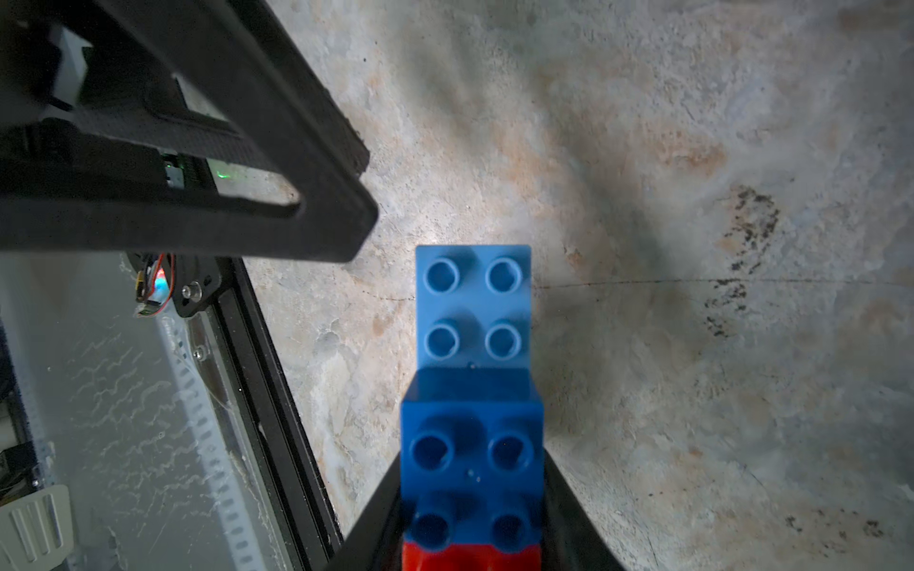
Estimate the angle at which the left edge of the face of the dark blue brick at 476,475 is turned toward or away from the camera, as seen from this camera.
1° away

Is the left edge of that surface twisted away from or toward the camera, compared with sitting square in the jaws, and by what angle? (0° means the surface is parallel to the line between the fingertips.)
3° away

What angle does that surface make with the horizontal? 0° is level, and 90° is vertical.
19°

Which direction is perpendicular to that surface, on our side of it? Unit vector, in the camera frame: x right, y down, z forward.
[-0.08, 0.03, -1.00]

